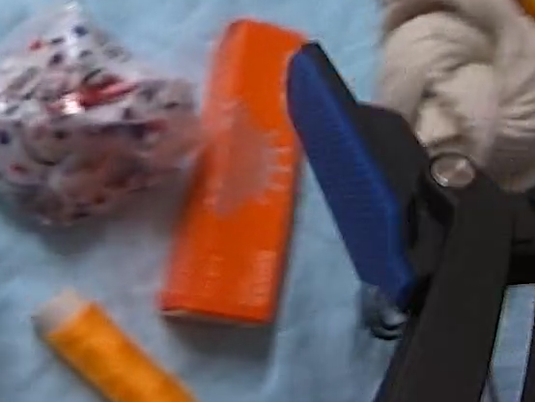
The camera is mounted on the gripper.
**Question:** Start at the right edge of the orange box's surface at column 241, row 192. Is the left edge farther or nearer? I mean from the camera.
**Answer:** Nearer

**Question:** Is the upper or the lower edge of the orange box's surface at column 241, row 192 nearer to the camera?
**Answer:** Lower

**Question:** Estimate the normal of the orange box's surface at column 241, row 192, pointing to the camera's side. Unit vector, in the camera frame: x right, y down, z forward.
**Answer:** x=0.42, y=-0.19, z=-0.89

